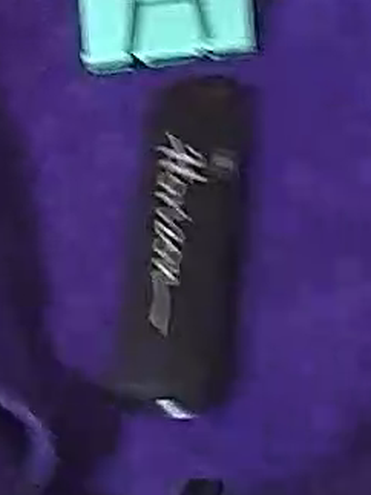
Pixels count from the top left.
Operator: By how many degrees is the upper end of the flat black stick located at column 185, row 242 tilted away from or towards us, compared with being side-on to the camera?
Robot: 32° away from us
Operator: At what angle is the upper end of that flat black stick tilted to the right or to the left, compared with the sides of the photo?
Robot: 4° to the right
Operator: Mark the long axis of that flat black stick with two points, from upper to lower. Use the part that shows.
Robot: column 200, row 71 and column 175, row 414
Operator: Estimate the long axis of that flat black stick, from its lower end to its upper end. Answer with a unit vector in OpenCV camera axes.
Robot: (0.06, -0.85, 0.52)
